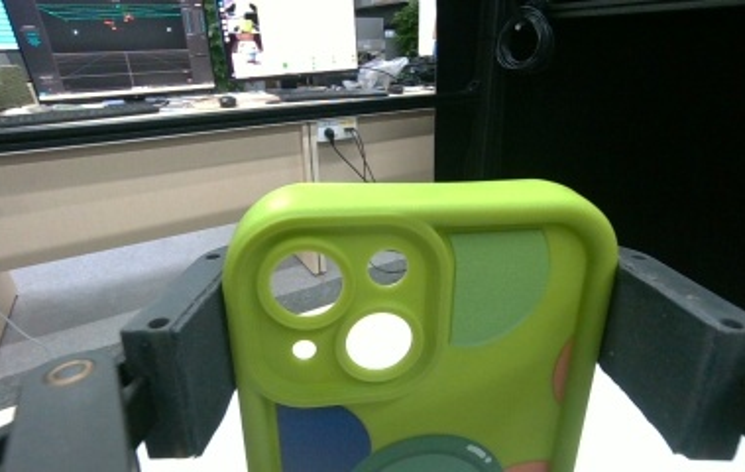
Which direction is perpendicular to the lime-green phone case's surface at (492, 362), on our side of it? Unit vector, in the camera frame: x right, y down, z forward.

(0.08, 0.27, -0.96)

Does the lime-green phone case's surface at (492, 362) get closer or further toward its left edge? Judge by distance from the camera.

Closer

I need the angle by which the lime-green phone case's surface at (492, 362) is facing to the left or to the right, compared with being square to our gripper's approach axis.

Right by 6 deg

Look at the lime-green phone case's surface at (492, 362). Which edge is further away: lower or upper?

Lower

